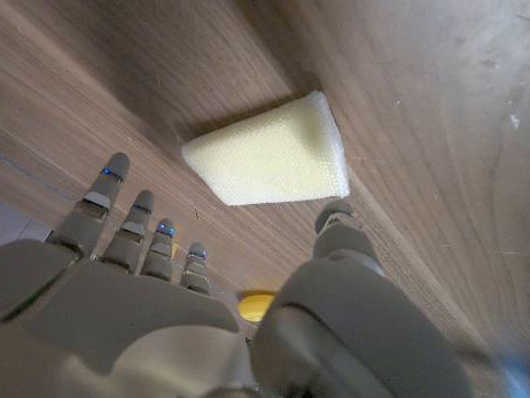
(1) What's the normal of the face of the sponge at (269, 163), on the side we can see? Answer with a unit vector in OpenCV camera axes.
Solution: [-0.19, 0.78, -0.59]
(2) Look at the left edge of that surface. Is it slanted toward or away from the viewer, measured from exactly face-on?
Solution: Away.
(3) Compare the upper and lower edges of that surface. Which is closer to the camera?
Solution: Upper.
